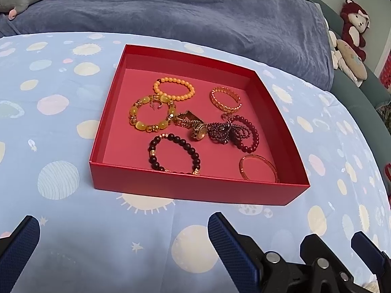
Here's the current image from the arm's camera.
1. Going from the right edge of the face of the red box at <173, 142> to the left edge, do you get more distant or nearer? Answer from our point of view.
Nearer.
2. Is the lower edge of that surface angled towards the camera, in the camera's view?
Yes.
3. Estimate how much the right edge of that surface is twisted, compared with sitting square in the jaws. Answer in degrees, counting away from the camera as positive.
1
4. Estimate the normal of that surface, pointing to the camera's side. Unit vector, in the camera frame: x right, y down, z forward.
(0.31, -0.62, -0.72)
